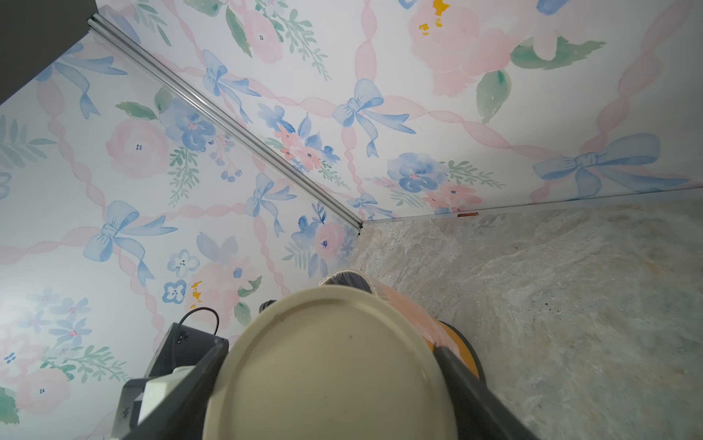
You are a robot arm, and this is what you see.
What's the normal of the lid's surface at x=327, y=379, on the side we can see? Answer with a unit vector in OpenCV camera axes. x=0.00, y=-0.44, z=-0.90
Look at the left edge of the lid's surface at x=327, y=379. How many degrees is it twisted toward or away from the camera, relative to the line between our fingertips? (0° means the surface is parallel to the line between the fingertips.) away from the camera by 3°
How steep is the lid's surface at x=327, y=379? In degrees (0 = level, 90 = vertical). 50°
